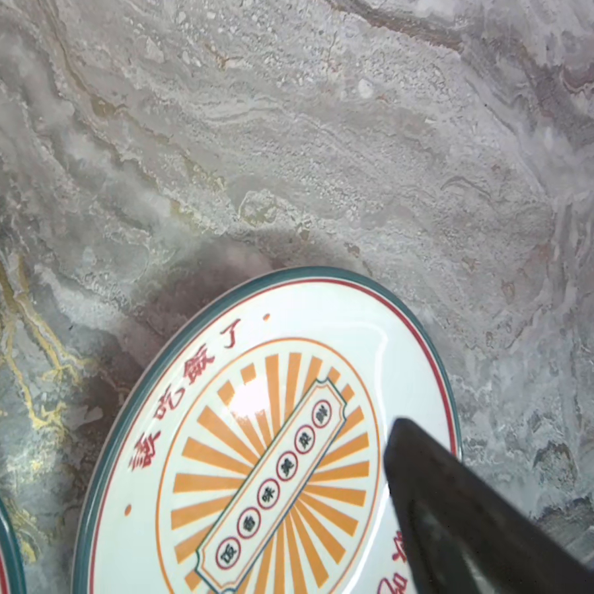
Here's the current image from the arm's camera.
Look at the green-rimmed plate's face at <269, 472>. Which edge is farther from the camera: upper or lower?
The lower edge.
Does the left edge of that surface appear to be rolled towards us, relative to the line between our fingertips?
Yes.
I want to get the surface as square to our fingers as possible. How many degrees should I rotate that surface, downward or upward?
Turn it 29 degrees downward.
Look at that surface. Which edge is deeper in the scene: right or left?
The right edge.
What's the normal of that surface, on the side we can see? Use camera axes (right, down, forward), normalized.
x=0.65, y=0.15, z=-0.75
